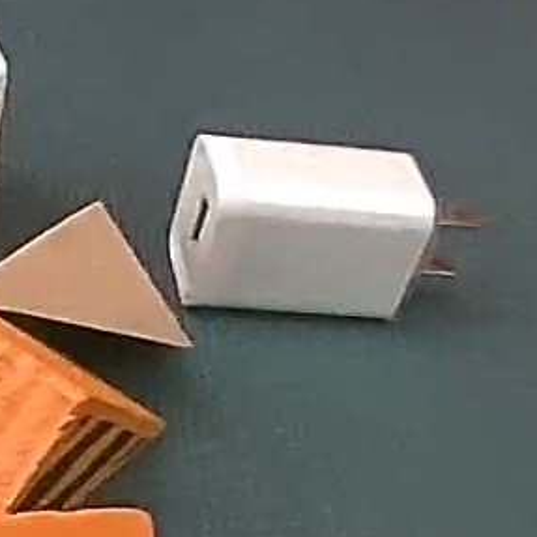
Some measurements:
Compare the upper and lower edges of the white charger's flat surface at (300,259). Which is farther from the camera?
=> The lower edge
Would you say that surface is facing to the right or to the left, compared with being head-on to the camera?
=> To the right
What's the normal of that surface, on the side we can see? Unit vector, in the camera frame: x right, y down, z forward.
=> (0.20, 0.65, -0.74)
